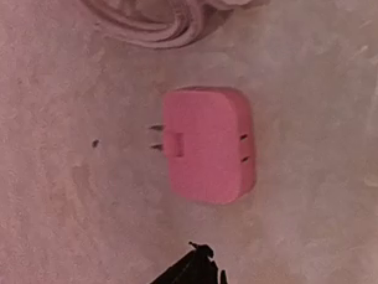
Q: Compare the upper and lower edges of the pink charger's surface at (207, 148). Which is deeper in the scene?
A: The lower edge
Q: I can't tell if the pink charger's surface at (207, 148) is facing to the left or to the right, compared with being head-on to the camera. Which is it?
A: To the left
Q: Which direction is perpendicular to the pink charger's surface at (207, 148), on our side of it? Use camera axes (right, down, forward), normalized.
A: [-0.47, 0.22, -0.86]
